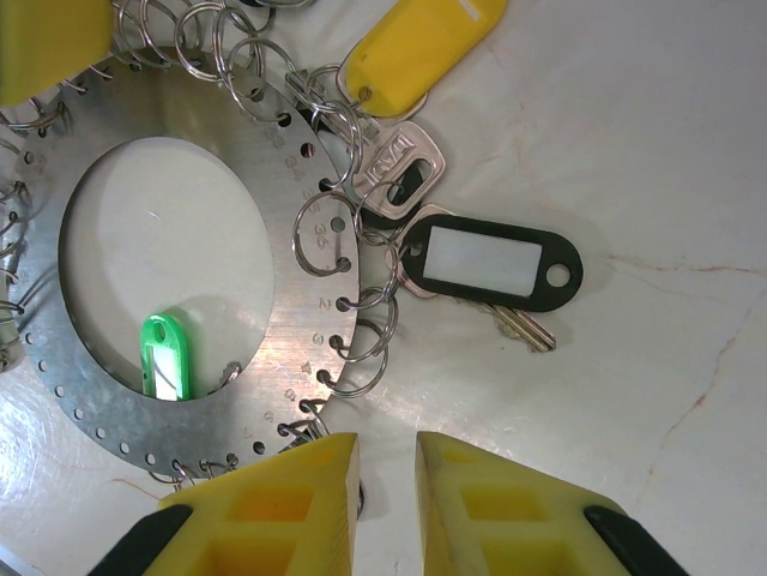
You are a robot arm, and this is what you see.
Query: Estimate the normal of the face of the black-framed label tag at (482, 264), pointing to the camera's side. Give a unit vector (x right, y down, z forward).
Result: (-0.25, 0.16, -0.96)
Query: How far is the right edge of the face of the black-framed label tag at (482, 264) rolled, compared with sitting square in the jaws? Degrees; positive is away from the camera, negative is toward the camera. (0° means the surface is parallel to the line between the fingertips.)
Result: -14
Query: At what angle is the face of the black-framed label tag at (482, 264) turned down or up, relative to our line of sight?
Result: Down by 7°
